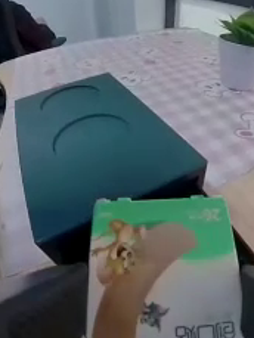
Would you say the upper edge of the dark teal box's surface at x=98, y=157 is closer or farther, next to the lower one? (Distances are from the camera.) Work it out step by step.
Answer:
Normal (right, down, forward): [-0.10, -0.69, -0.72]
Result: Farther.
